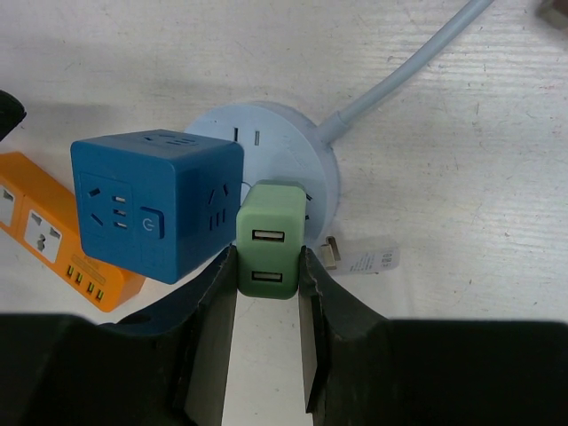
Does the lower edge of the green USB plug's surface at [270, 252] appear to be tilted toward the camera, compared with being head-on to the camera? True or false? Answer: false
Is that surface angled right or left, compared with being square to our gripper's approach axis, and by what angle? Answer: 4° left
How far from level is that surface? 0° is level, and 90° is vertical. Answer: 16°
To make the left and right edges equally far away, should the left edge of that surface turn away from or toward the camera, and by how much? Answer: turn it 7° toward the camera
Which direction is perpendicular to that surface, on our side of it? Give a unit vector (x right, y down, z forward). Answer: (-0.07, 0.32, -0.95)
